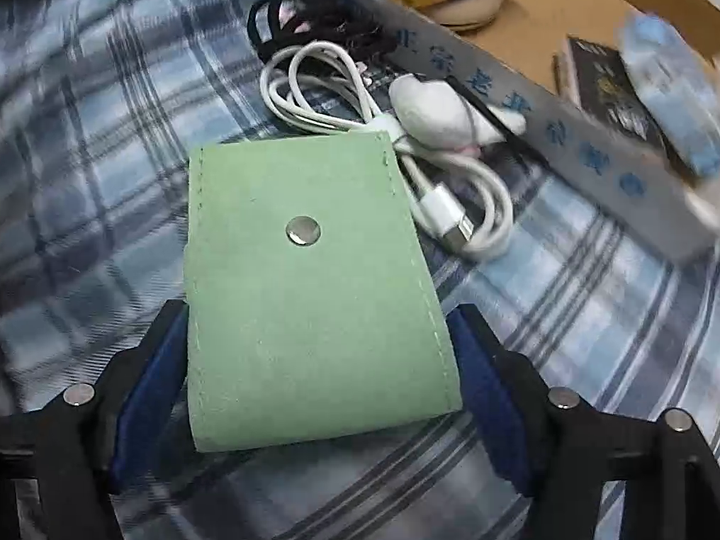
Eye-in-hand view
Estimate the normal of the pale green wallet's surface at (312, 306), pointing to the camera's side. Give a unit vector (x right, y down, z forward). x=0.14, y=-0.41, z=-0.90
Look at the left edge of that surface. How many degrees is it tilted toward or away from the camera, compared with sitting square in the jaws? 3° toward the camera
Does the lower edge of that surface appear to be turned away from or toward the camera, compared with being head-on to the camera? toward the camera
